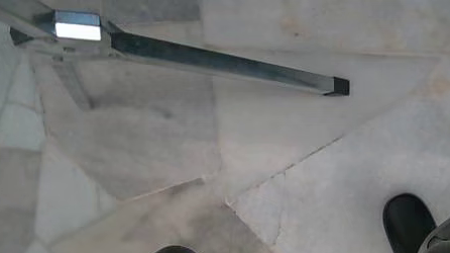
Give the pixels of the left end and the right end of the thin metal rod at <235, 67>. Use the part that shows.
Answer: <111, 43> and <349, 89>
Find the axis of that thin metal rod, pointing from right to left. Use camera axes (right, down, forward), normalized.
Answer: x=-0.78, y=-0.03, z=-0.63
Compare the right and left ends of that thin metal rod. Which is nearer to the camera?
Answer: Left.
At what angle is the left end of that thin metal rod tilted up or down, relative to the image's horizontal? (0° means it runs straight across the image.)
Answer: 11 degrees up.
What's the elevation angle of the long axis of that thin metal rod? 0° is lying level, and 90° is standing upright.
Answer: 56 degrees.
